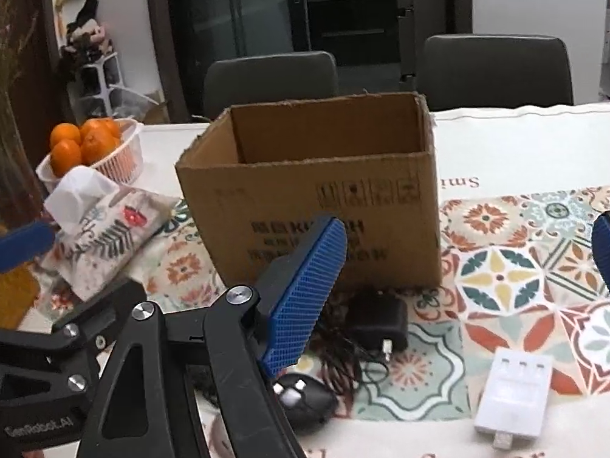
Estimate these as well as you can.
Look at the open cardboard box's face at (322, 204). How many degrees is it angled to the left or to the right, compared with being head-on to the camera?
to the left by 13 degrees
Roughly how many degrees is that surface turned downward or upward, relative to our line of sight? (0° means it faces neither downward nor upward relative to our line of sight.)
downward by 37 degrees
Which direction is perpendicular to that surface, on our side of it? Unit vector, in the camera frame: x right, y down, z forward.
[-0.21, 0.64, -0.74]
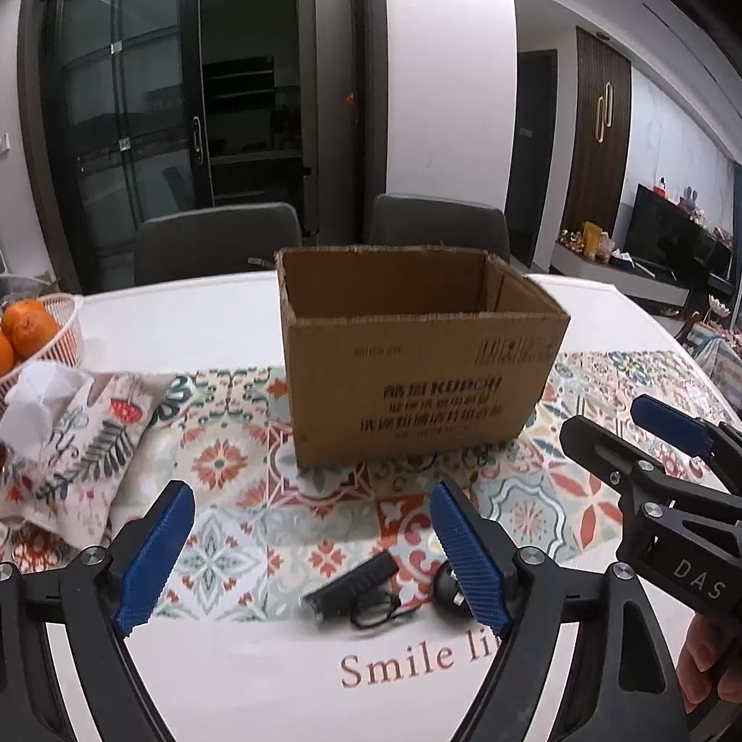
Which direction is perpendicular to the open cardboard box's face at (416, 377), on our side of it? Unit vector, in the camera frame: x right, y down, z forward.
[0.24, 0.62, -0.75]
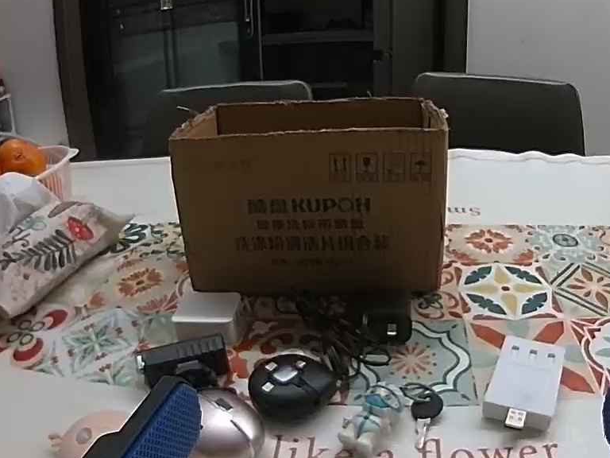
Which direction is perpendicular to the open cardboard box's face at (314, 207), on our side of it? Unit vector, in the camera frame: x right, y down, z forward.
[-0.13, 0.44, -0.89]
